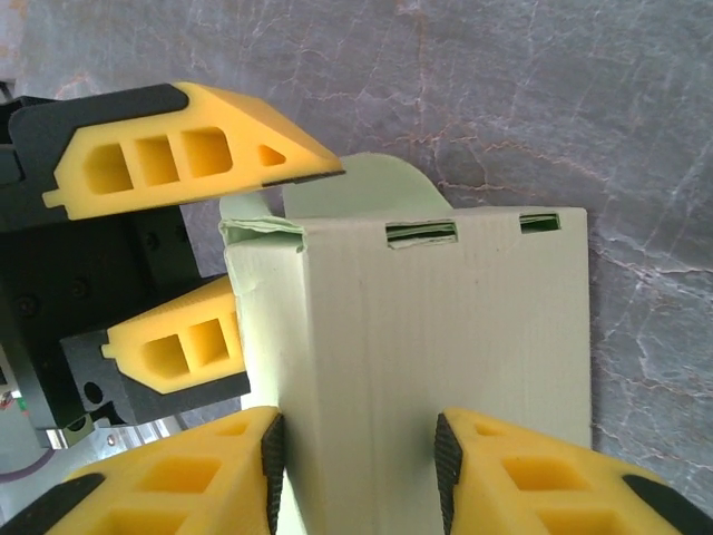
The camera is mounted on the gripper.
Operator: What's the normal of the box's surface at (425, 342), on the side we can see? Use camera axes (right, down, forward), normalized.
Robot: [0.58, 0.02, -0.81]
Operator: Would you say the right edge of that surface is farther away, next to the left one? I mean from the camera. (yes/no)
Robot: Yes
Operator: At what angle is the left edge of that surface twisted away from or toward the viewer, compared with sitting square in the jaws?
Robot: 36 degrees toward
